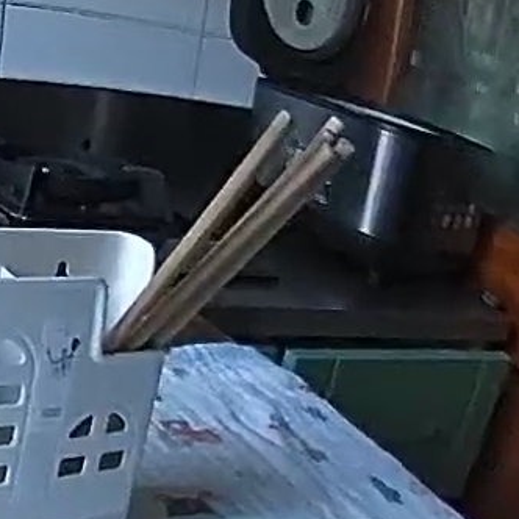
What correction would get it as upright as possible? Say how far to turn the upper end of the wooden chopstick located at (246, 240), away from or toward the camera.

turn it away from the camera by 14°

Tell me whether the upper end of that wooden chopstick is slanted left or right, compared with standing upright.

right

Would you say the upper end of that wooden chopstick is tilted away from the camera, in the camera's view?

no

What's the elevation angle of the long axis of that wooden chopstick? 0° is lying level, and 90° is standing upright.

59°

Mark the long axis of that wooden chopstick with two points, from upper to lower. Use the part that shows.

(341, 135) and (148, 345)

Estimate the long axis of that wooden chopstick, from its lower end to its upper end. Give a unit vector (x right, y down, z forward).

[0.65, -0.65, -0.39]

